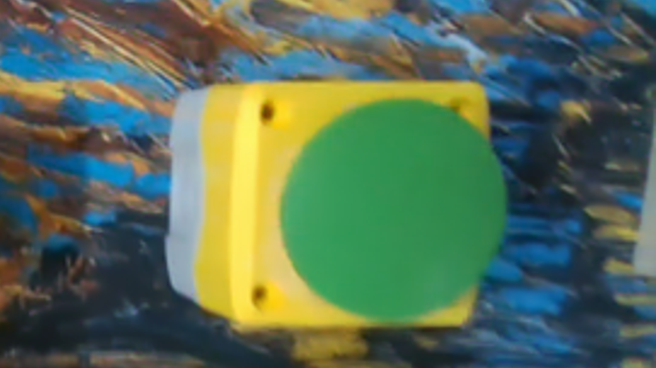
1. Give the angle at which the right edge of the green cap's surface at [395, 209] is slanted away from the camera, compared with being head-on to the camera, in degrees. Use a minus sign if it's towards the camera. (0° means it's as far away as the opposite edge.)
26
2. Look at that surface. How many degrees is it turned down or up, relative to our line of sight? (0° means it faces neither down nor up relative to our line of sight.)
8 degrees down.
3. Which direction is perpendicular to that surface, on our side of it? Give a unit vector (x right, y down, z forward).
(0.39, 0.10, -0.92)
